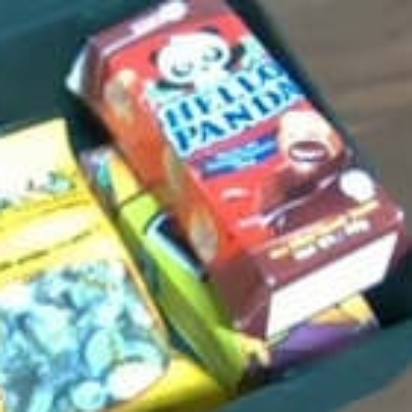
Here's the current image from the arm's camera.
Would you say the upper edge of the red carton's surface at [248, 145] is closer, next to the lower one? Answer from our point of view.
Nope

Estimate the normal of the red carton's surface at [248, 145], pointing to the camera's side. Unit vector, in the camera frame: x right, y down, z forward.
x=0.03, y=-0.62, z=-0.78

